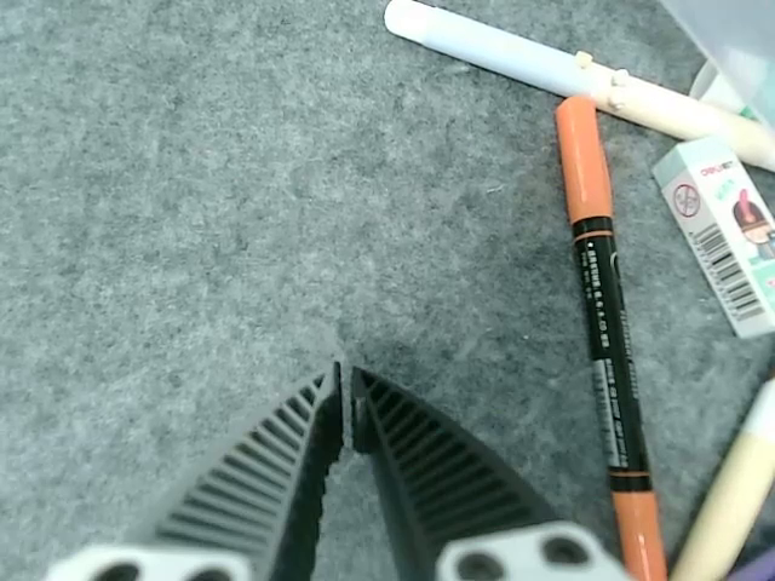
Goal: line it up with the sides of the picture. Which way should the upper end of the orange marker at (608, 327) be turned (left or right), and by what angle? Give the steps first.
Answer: Ends: upper (576, 96); lower (644, 580)
Result: Turn it 8 deg right.
